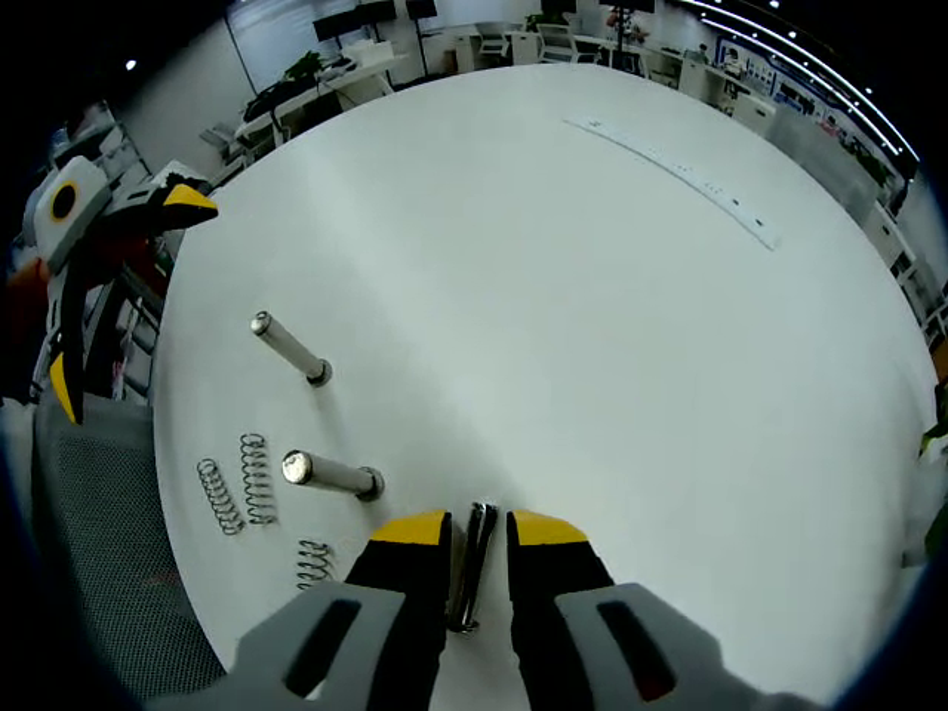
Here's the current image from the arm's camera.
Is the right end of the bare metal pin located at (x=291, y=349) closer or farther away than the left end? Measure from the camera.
Farther away
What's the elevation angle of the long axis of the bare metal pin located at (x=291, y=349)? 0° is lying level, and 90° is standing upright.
87 degrees
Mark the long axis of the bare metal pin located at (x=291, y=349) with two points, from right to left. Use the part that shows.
(x=328, y=380) and (x=255, y=316)
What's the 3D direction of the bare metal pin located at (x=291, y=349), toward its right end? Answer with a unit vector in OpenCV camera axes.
[0.09, 0.45, 0.89]
